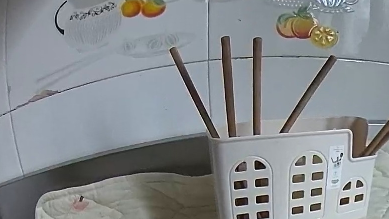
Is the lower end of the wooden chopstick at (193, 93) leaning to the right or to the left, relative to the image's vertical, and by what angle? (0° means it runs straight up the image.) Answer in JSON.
{"direction": "right", "degrees": 26}
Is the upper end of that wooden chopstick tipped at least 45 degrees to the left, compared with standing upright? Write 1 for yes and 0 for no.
0
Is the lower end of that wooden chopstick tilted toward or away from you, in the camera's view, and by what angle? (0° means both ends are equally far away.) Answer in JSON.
{"direction": "away", "degrees": 3}
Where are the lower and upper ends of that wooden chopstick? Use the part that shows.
(216, 139) and (172, 47)
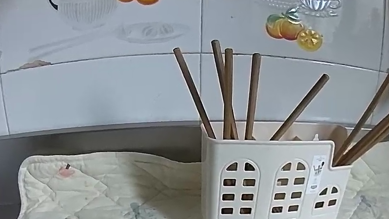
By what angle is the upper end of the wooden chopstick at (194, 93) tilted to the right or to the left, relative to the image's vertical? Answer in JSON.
{"direction": "left", "degrees": 22}
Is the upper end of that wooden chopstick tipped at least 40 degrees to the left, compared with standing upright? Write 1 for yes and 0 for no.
0
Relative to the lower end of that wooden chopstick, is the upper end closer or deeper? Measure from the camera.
Closer
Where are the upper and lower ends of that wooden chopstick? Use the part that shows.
(175, 47) and (212, 139)
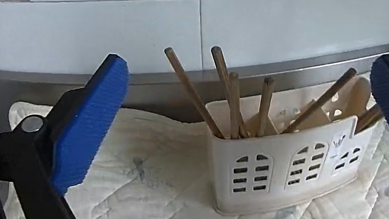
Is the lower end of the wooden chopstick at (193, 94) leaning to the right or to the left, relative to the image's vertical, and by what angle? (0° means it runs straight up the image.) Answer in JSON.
{"direction": "right", "degrees": 31}
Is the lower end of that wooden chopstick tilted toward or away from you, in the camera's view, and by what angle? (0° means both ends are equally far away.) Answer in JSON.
{"direction": "away", "degrees": 35}
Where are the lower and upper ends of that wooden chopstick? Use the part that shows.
(221, 140) and (166, 48)
